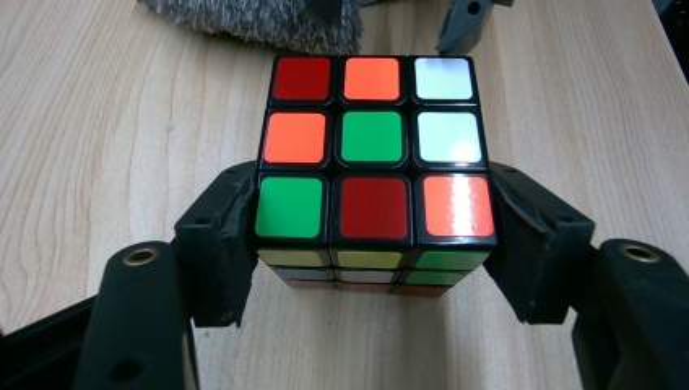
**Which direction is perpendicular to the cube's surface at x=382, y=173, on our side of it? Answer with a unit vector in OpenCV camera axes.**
[-0.04, -0.39, -0.92]

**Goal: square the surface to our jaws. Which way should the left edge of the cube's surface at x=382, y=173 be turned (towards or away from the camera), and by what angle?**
turn it towards the camera by 2 degrees

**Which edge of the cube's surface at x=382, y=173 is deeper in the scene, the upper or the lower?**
upper

